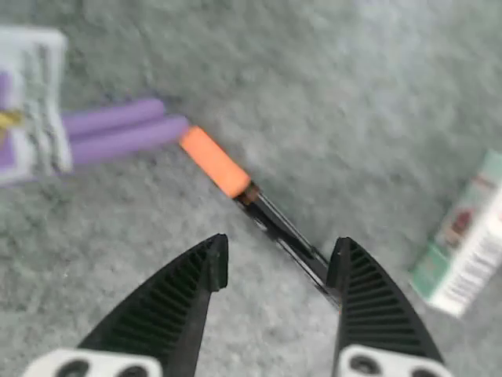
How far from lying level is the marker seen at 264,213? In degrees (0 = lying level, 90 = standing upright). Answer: 5 degrees
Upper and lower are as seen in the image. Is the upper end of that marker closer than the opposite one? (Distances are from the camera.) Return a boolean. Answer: true
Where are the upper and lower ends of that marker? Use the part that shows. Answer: 186,131 and 346,299
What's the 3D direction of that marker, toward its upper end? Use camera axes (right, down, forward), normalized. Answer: [-0.65, -0.69, -0.31]
